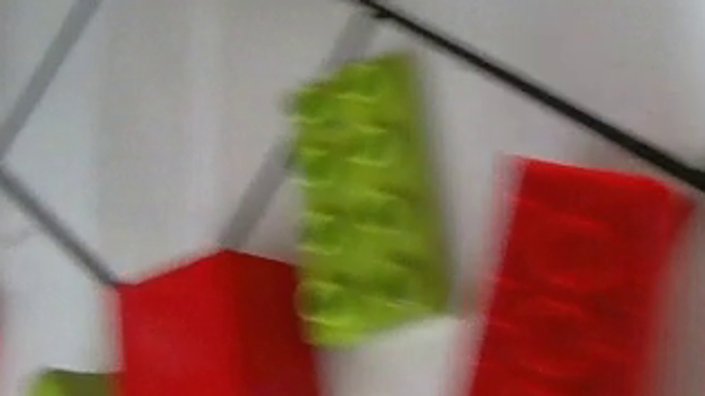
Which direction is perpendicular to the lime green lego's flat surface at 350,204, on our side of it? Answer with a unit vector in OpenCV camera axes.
(-0.51, -0.25, -0.82)

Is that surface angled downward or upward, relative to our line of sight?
Up

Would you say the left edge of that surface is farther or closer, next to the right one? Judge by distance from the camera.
Farther

